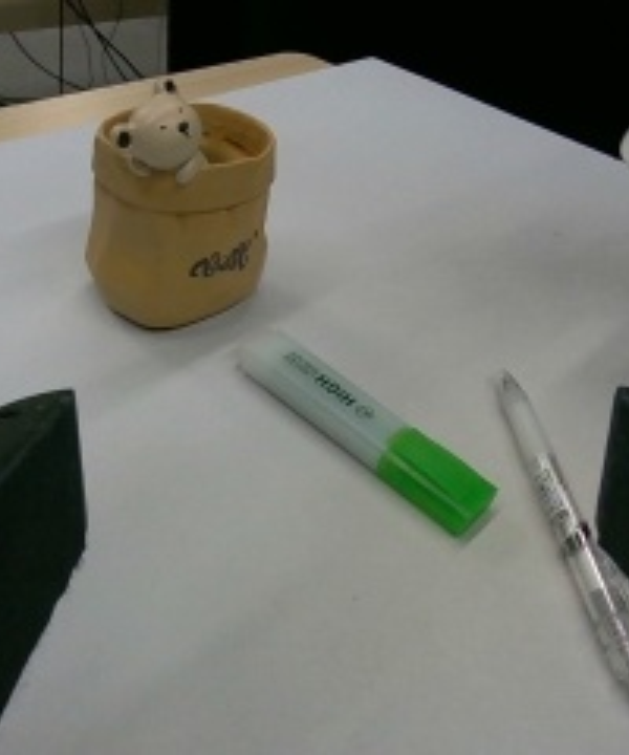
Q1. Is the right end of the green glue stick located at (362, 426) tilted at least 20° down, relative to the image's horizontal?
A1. Yep

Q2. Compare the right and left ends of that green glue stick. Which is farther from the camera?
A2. The left end

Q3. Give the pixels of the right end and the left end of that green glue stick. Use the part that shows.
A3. (483, 515) and (245, 340)

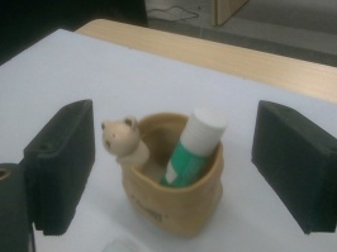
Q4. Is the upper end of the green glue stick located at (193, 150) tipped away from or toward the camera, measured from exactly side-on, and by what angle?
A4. Toward the camera by 30°

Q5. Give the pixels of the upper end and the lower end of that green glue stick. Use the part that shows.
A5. (214, 111) and (171, 190)

